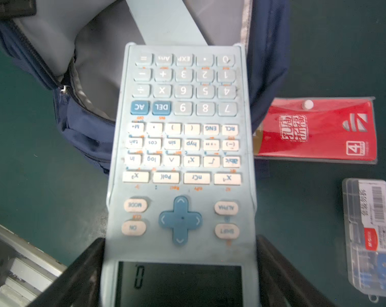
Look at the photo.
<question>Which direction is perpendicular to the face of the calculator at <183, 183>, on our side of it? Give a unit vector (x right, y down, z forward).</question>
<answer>(0.13, -0.23, -0.97)</answer>
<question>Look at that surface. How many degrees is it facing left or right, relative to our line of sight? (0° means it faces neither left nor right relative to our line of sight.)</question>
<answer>right by 4°</answer>
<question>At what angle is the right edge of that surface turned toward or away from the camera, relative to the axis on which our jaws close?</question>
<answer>away from the camera by 1°</answer>
